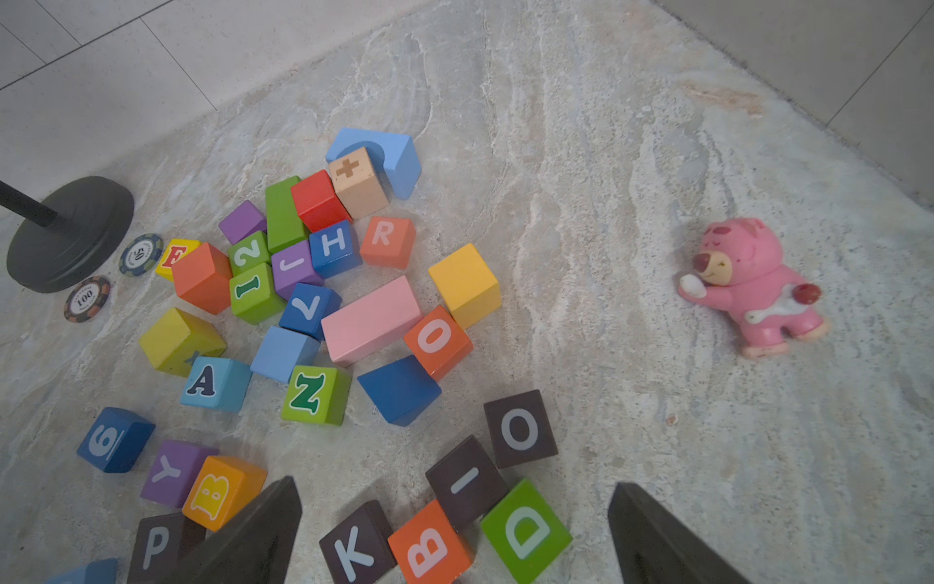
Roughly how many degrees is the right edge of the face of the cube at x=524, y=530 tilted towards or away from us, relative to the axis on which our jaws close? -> 10 deg towards us.
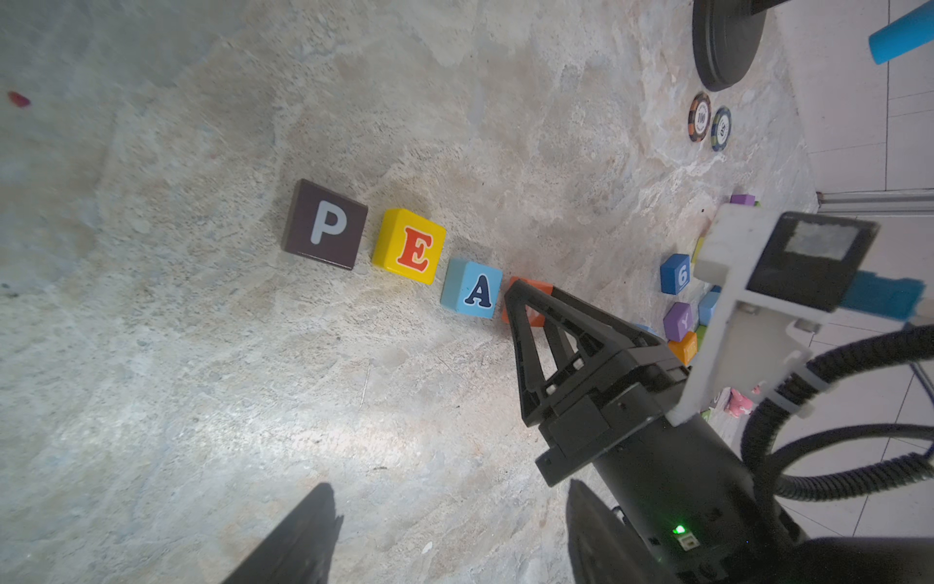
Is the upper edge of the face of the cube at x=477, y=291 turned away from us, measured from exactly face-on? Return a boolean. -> False
